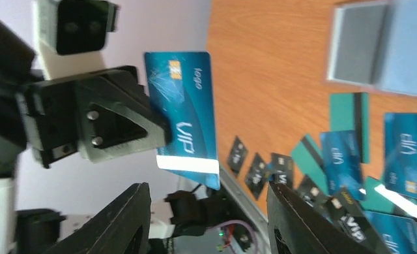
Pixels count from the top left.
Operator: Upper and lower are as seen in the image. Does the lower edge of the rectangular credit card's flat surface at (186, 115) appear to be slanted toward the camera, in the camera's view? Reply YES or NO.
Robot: NO
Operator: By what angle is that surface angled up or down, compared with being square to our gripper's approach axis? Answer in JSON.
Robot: {"direction": "up", "degrees": 7}
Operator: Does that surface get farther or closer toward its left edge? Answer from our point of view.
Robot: farther
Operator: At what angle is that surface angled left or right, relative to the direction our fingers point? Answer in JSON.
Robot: {"direction": "left", "degrees": 35}
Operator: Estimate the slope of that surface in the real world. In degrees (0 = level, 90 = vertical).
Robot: 31 degrees
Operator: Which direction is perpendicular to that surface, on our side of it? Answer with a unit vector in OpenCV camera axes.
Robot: x=-0.57, y=0.33, z=-0.75
